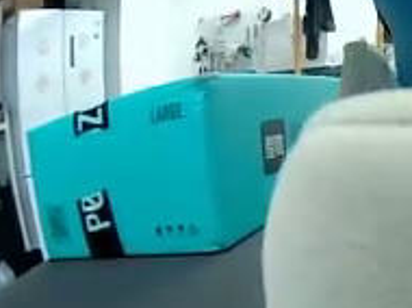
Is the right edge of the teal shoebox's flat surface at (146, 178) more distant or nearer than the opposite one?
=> Nearer.
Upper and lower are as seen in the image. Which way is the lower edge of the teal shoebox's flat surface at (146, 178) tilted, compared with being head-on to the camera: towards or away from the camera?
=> Away.
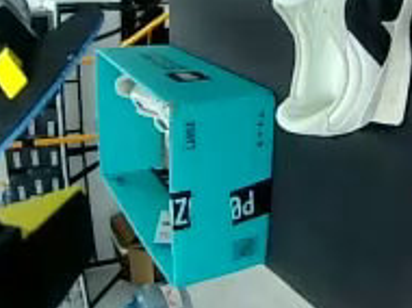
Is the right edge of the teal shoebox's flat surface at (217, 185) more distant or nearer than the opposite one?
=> More distant.
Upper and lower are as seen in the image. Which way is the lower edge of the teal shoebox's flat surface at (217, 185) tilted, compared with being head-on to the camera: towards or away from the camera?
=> Away.
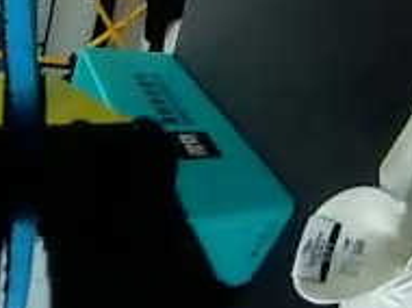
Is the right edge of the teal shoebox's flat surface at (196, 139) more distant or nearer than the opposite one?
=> More distant.
